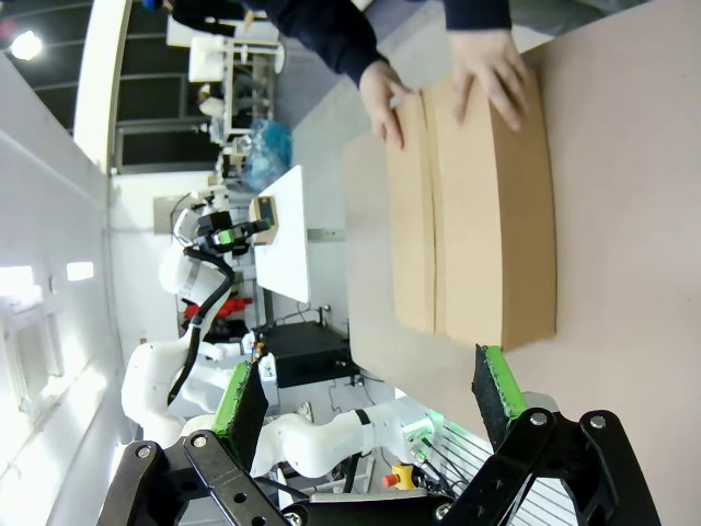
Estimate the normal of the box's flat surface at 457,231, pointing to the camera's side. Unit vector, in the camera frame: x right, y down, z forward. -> [-0.92, 0.08, -0.39]
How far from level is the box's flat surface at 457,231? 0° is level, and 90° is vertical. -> 1°
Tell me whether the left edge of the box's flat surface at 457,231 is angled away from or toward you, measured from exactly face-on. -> away
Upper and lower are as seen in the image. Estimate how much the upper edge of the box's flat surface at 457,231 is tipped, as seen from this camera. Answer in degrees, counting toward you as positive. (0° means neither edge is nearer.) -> 3
